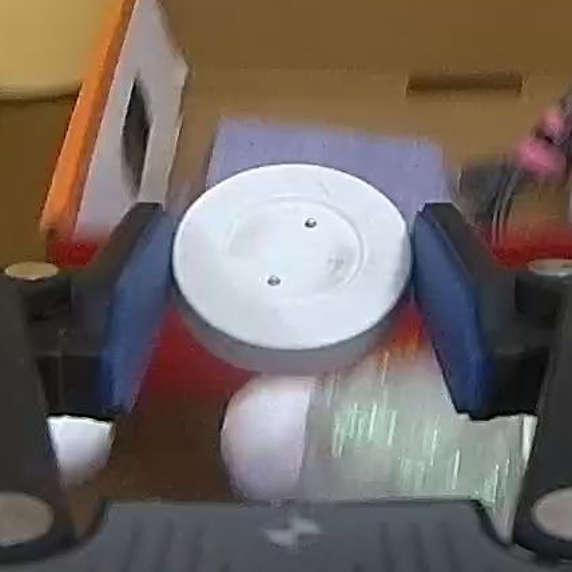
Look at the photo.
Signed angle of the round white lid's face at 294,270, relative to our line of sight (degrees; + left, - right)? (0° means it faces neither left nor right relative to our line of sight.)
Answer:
3
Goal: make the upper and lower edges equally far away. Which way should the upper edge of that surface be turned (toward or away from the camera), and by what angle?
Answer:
Turn it 29° toward the camera
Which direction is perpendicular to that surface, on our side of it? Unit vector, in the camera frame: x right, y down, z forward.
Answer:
x=-0.06, y=-0.47, z=-0.88
